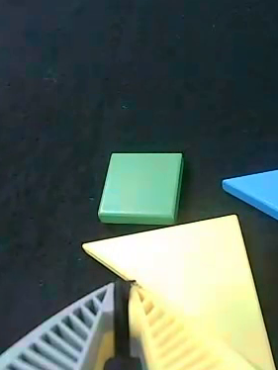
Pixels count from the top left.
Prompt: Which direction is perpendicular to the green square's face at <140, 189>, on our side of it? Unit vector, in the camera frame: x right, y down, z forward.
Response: (-0.20, -0.55, -0.81)

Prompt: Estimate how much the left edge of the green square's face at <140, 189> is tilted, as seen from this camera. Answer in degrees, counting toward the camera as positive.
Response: -14

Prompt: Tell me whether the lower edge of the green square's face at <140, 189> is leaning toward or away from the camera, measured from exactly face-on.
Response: Toward

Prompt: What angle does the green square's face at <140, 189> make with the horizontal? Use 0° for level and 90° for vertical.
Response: 1 degree

